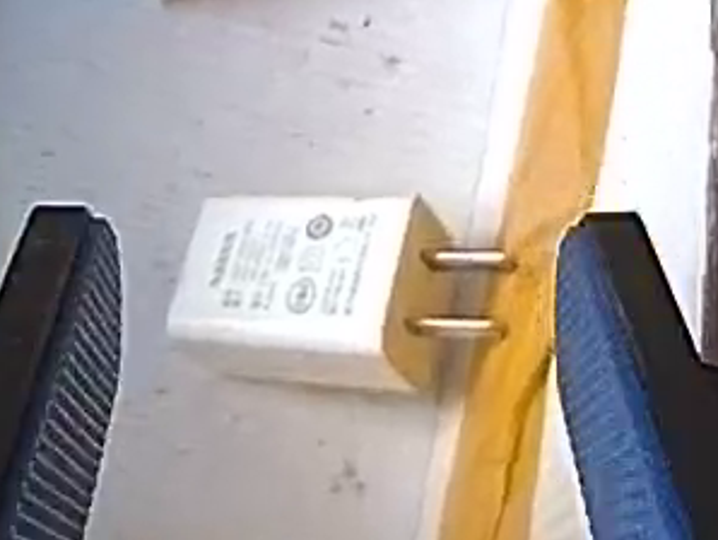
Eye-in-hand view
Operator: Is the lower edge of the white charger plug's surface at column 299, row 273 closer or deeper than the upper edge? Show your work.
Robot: Normal (right, down, forward): x=-0.39, y=-0.45, z=-0.81
Result: Closer
